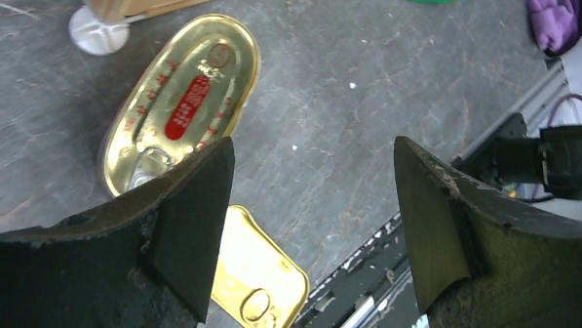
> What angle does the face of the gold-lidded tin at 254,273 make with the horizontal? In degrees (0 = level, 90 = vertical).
1°
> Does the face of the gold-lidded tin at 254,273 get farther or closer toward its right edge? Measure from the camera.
farther
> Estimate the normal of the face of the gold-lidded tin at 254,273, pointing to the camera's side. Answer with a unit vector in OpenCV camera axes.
(0.52, 0.02, -0.85)
